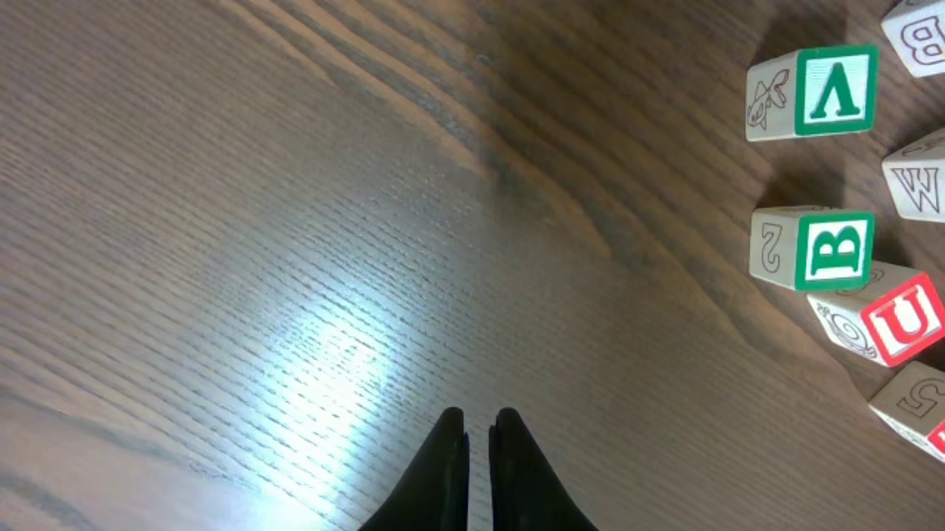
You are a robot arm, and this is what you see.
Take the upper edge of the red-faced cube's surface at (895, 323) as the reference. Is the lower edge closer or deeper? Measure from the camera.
Deeper
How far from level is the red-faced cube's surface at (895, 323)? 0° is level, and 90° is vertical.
1 deg
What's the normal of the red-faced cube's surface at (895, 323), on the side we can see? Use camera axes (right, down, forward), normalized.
x=0.02, y=0.19, z=-0.98
